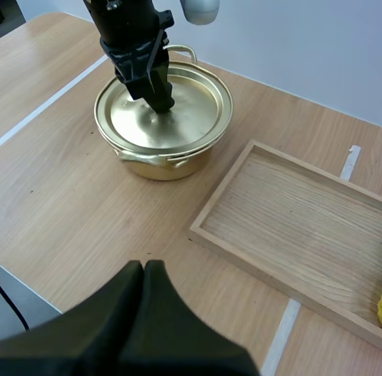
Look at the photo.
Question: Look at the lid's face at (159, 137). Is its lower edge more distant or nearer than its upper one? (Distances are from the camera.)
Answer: nearer

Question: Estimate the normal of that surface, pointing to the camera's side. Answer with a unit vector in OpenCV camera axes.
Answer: (0.01, -0.55, -0.84)

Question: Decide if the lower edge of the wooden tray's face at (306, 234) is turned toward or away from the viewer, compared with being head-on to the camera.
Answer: toward

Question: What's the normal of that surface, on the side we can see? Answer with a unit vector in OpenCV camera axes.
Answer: (0.02, -0.56, -0.83)

